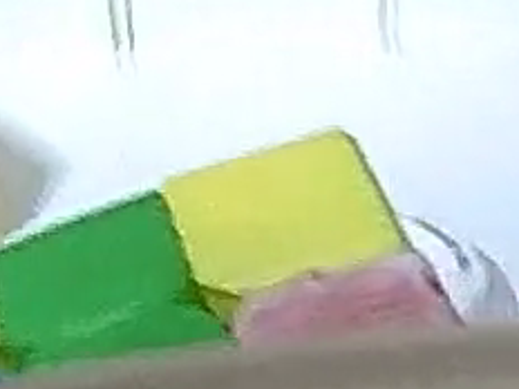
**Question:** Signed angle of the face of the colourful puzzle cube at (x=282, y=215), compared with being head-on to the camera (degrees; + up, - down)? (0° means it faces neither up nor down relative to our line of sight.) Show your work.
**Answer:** Normal (right, down, forward): x=-0.24, y=-0.69, z=-0.69
Result: 44

